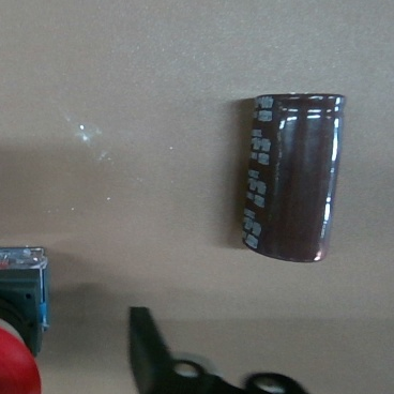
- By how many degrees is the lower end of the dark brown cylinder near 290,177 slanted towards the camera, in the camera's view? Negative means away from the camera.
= -10
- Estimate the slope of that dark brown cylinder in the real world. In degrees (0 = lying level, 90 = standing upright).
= 3 degrees
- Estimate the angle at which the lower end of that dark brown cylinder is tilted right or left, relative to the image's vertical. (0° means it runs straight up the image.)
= 7 degrees left
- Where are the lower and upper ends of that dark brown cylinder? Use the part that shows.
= 280,260 and 301,93
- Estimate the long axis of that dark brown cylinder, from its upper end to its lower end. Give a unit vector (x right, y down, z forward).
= (-0.09, 0.97, 0.23)
